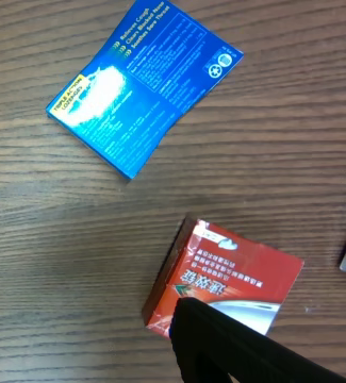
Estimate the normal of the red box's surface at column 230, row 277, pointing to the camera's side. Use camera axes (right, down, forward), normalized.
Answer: (0.31, 0.04, -0.95)
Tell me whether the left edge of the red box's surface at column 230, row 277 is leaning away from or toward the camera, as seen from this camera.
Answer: toward the camera
